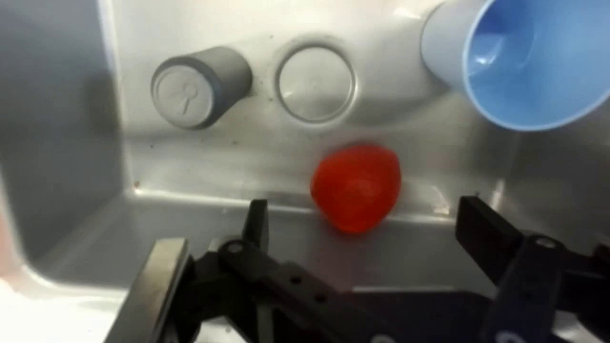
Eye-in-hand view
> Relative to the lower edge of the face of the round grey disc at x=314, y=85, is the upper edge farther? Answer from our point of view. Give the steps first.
Normal (right, down, forward): [-0.04, 0.38, -0.93]
Result: nope
